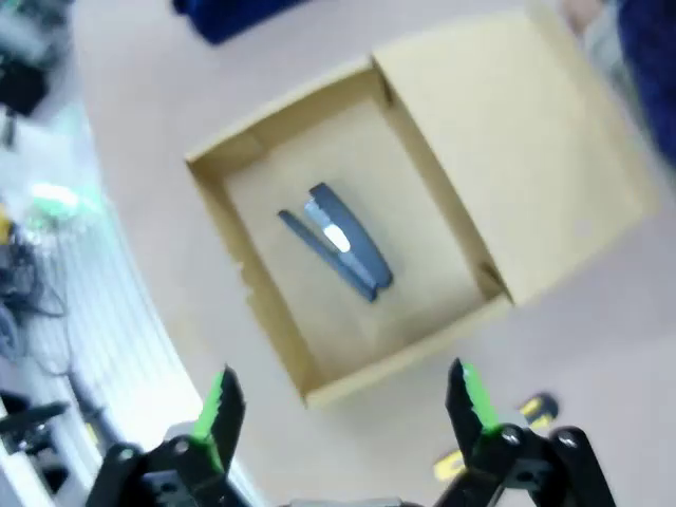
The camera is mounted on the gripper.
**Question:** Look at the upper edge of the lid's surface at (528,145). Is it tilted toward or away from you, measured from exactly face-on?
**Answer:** away from me

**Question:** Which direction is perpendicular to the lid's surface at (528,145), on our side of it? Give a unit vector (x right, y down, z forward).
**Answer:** [0.01, -0.10, -1.00]

